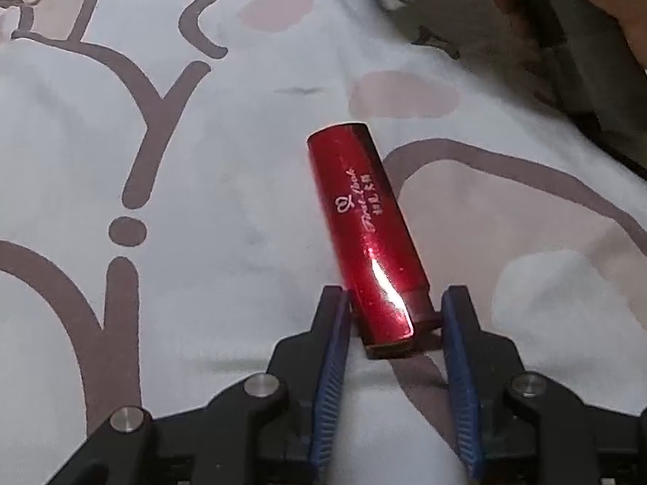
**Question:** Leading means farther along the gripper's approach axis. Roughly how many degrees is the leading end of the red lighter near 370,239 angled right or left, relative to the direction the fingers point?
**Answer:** 22° left.

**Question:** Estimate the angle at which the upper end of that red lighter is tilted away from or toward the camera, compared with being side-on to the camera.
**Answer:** 33° away from the camera.

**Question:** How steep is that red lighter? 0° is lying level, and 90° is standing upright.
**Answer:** 1°.

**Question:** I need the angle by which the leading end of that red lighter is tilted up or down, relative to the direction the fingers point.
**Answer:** 36° up.

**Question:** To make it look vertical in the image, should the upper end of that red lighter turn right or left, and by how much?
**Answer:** Turn it 19° right.

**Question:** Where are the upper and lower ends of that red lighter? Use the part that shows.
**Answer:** 332,126 and 410,351

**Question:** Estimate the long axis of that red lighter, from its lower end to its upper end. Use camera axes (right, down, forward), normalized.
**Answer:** (-0.22, -0.82, 0.53)

